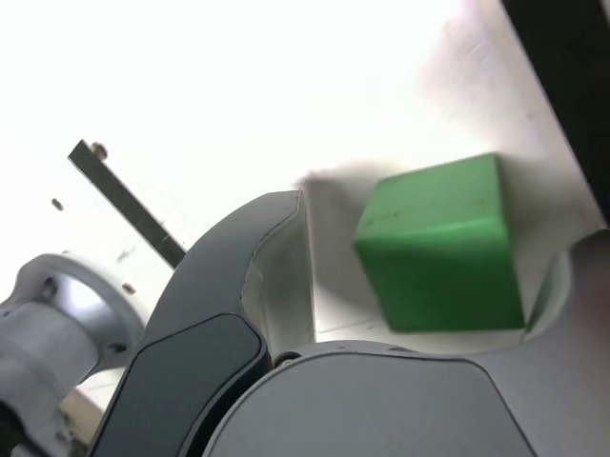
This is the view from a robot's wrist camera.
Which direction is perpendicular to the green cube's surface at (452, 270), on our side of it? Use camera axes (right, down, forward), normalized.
x=-0.31, y=0.52, z=-0.79

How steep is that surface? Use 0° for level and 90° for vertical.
2 degrees

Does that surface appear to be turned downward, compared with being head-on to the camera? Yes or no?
yes

